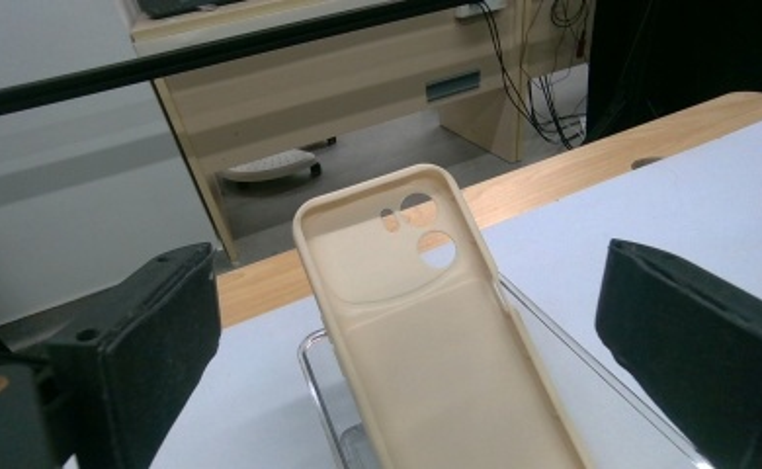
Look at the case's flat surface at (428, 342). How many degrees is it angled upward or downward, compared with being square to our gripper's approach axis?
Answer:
up by 38 deg
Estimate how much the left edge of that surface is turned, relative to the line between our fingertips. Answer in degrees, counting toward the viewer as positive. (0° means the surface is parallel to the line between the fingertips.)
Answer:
5
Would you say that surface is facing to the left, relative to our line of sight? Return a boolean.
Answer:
false
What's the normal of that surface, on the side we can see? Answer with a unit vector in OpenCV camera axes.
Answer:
[0.12, -0.35, -0.93]
